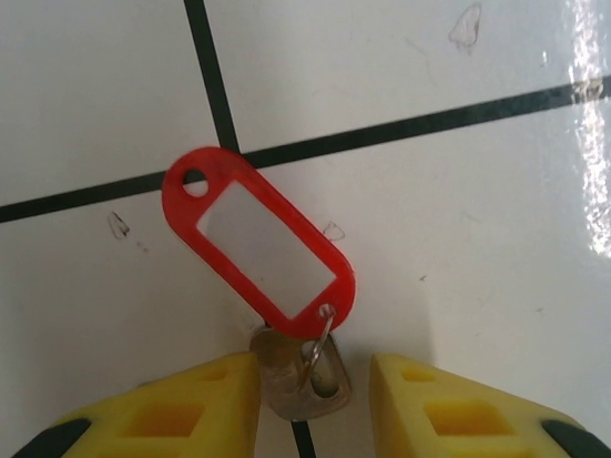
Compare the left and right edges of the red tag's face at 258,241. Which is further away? the left edge
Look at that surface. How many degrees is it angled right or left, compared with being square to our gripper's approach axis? left by 7 degrees
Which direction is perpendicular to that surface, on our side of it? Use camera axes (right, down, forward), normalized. x=-0.13, y=0.26, z=-0.96
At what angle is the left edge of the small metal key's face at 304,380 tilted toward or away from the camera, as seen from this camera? away from the camera by 9 degrees
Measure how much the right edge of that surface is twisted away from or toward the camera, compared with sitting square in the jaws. toward the camera by 7 degrees
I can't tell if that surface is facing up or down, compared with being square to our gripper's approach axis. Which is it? up
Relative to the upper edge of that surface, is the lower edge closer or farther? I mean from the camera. farther
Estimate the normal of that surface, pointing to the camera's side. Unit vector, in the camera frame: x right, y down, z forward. x=-0.13, y=0.23, z=-0.96
